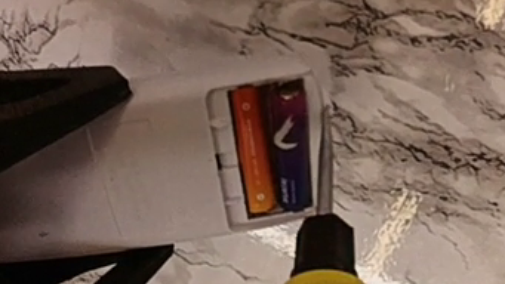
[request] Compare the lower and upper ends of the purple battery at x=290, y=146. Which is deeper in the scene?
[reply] Lower
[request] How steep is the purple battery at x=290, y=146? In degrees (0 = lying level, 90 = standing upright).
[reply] 20°
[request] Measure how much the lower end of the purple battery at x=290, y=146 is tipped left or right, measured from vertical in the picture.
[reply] Right by 5°
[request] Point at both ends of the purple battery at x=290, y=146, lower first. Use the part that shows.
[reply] x=296, y=211 and x=284, y=82
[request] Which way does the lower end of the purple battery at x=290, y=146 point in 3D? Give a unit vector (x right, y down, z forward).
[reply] x=0.11, y=0.86, z=0.49
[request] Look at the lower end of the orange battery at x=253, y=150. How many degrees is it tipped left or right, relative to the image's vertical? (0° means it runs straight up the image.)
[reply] Right by 10°
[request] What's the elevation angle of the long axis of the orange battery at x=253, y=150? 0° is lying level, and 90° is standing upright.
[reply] 20°
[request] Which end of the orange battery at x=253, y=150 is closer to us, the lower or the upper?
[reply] Upper
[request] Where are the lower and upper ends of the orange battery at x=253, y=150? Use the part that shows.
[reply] x=264, y=213 and x=242, y=87
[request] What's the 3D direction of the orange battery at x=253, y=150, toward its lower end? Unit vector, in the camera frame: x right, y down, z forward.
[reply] x=0.14, y=0.87, z=0.48
